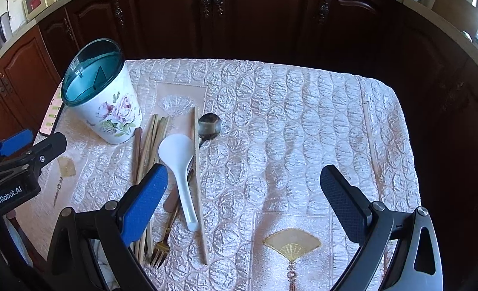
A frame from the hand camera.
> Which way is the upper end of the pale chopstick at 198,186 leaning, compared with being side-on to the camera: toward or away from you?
away
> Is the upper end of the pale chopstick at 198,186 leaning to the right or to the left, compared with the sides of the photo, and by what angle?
4° left
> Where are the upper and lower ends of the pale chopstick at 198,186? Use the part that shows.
195,106 and 207,264
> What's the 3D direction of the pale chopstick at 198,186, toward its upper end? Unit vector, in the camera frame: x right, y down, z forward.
(-0.15, -0.85, 0.50)
